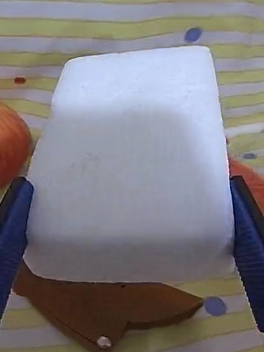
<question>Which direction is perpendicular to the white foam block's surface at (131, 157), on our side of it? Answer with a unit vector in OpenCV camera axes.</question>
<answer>(-0.11, -0.63, -0.77)</answer>
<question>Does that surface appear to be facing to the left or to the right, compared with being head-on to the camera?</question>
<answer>left</answer>
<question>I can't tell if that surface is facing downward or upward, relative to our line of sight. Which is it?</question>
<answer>up</answer>
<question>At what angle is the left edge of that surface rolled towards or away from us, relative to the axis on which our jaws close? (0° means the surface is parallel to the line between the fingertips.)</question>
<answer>away by 8 deg</answer>
